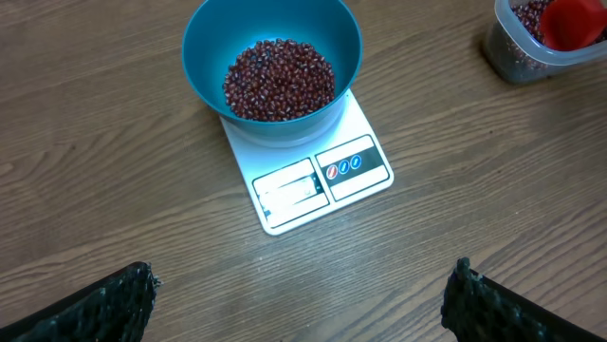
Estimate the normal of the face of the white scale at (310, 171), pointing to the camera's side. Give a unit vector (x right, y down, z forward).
x=0.06, y=-0.23, z=-0.97
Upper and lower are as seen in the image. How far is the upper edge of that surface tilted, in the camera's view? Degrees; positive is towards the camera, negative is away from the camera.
-13
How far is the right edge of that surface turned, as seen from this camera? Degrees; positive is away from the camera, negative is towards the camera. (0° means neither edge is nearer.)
5
